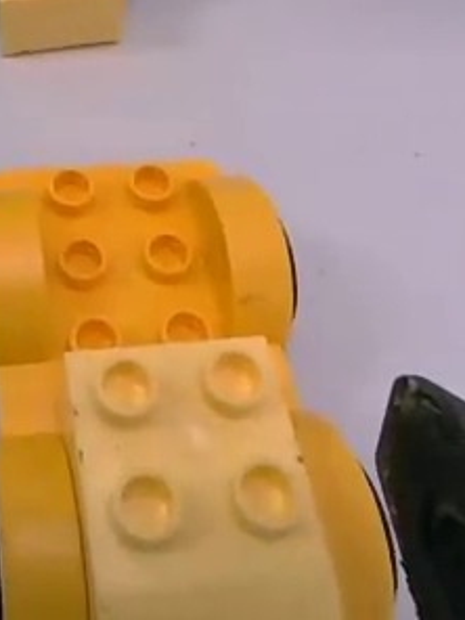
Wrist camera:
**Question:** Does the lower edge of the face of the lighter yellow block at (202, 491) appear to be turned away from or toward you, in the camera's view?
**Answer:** Toward me.

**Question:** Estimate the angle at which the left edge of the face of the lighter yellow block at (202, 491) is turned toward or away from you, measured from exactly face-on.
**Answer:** 13 degrees toward me.

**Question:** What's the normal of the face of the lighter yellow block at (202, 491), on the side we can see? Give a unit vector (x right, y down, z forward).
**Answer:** (0.25, -0.37, -0.89)

